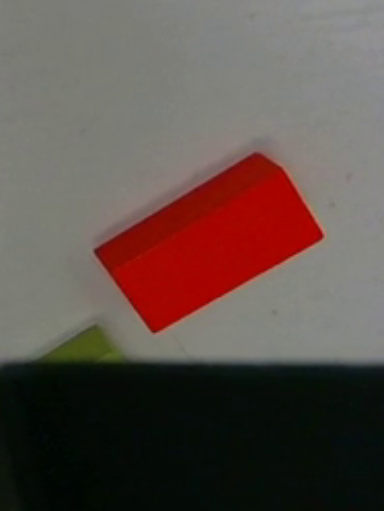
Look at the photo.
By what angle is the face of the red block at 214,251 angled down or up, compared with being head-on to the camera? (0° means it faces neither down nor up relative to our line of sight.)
down by 29 deg
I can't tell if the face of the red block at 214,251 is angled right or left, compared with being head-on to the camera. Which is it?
right
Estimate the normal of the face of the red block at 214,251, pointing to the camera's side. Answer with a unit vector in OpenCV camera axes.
[0.38, 0.45, -0.81]
